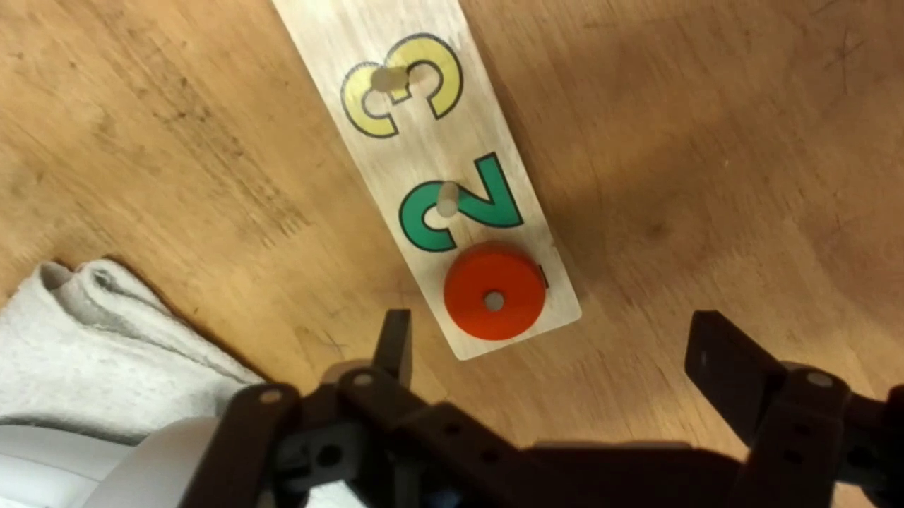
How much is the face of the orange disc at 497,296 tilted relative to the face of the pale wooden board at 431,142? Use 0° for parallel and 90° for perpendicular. 3 deg.
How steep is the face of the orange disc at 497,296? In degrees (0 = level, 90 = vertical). 4 deg.
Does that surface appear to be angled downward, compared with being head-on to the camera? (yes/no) Yes.
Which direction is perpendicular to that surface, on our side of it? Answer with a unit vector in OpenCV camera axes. [-0.11, 0.40, -0.91]
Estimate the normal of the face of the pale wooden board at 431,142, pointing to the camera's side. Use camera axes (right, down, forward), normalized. [-0.12, 0.36, -0.93]
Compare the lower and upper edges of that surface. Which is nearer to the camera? Upper.
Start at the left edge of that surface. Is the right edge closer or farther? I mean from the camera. Closer.
